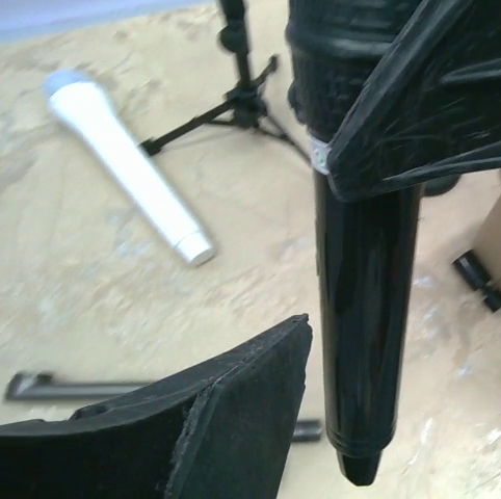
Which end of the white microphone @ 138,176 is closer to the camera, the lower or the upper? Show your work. Ends: upper 57,71; lower 204,262
Axis, lower to upper (right, down, forward): (-0.55, -0.76, 0.33)
Result: lower
